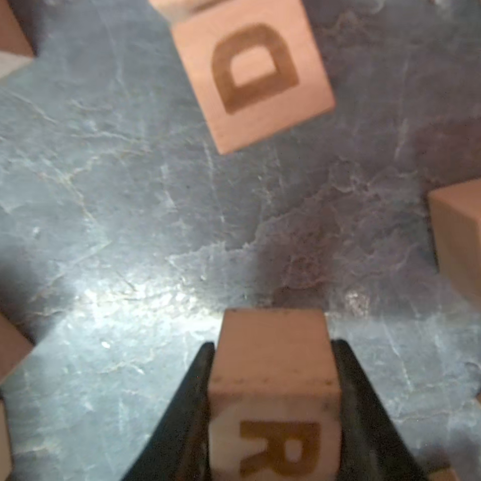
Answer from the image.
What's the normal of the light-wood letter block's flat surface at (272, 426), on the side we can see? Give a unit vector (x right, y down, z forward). x=-0.07, y=0.37, z=-0.93
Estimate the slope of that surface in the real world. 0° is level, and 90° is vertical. 1°
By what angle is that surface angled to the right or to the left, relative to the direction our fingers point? to the right by 1°
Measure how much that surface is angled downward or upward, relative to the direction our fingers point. upward by 15°
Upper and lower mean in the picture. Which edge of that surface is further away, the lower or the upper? the lower edge
